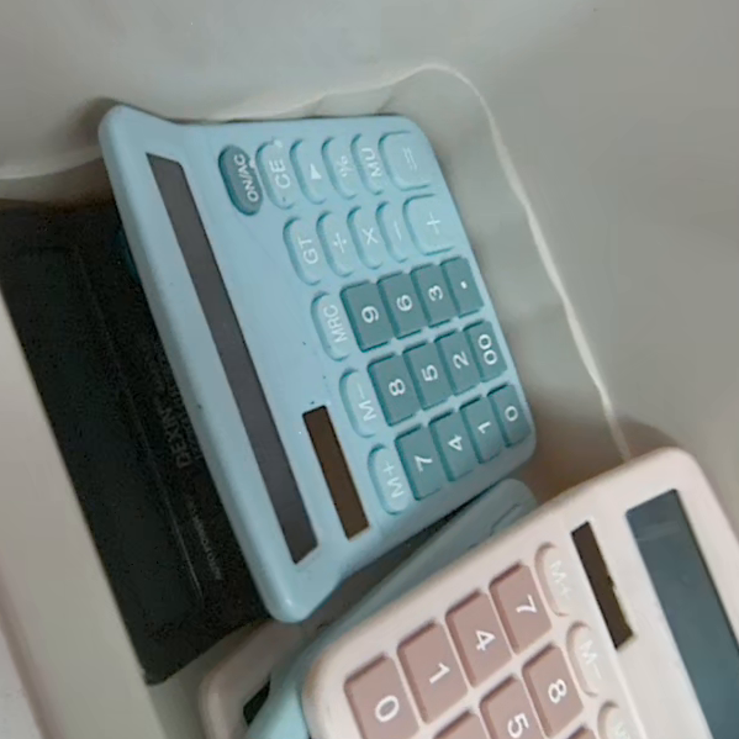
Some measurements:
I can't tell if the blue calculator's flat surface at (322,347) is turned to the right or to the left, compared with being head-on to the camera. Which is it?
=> To the right.
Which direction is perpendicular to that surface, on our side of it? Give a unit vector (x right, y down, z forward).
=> [0.69, -0.24, -0.68]
